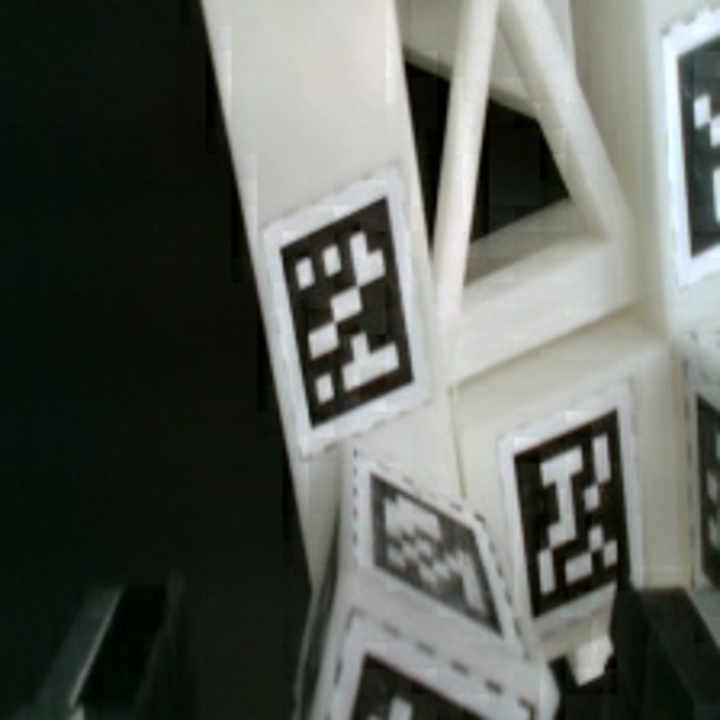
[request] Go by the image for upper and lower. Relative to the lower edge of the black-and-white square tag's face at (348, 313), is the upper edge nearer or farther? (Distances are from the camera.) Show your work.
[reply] Normal (right, down, forward): x=0.02, y=0.26, z=-0.97
Result: nearer
